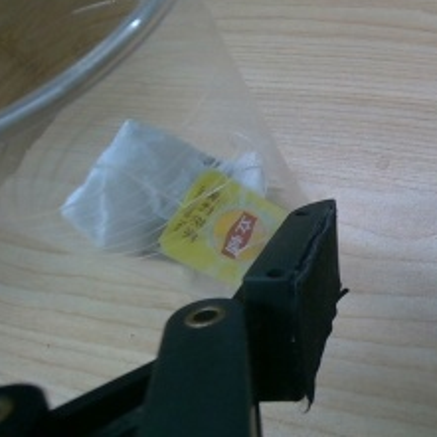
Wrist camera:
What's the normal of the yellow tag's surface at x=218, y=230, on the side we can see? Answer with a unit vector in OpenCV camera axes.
(0.25, 0.03, -0.97)
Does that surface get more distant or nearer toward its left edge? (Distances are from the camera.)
nearer
